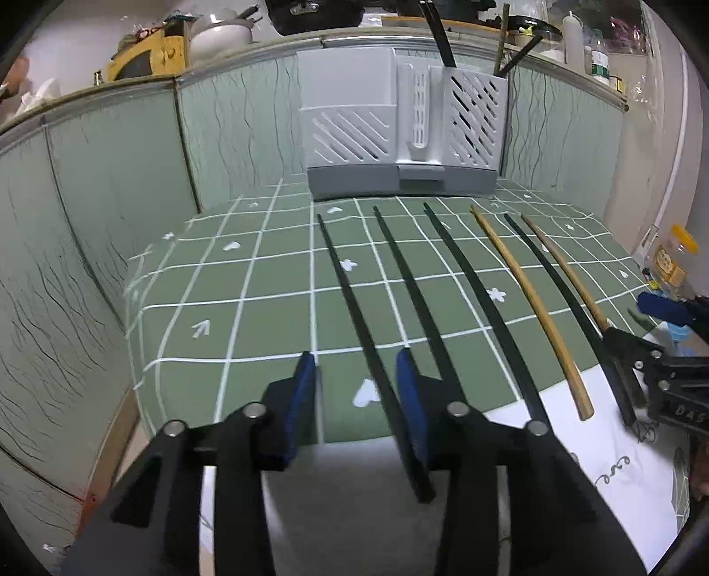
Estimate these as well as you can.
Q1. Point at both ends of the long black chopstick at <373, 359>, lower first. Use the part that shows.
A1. <428, 502> and <318, 214>

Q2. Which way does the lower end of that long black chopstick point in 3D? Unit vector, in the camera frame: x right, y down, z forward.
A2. x=0.26, y=0.62, z=-0.74

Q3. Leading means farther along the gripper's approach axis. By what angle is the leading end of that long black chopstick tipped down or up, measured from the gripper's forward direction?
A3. up by 26 deg

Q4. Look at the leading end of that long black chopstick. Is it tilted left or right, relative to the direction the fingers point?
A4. left

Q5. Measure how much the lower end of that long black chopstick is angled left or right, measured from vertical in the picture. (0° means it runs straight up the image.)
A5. right by 21 deg

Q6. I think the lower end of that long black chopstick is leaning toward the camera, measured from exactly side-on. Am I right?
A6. yes

